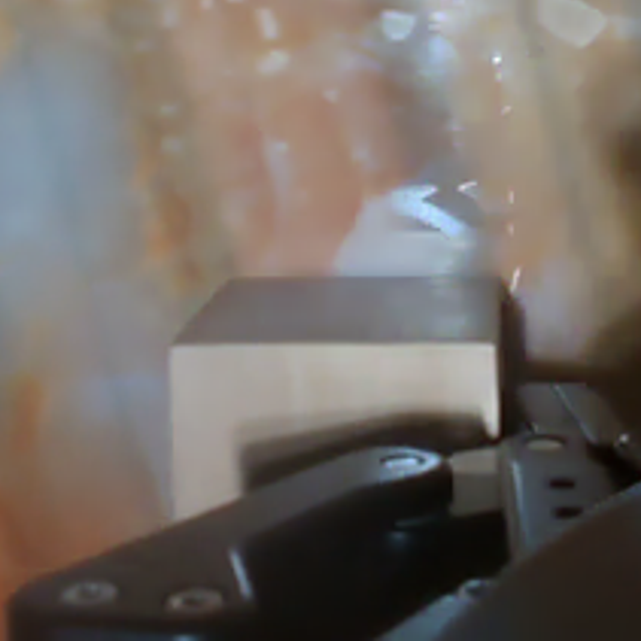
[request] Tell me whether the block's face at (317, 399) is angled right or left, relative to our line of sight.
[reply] left
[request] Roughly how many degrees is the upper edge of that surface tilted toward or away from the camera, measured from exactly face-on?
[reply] 14 deg toward the camera
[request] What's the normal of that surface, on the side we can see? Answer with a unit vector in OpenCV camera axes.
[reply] x=-0.15, y=0.18, z=-0.97
